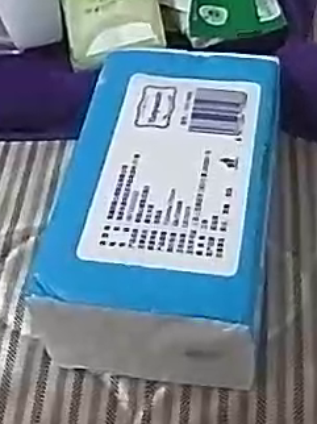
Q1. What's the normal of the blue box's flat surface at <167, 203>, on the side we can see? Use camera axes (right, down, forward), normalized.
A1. x=-0.06, y=-0.64, z=-0.77

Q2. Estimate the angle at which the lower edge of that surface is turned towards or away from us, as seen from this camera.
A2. 40° towards us

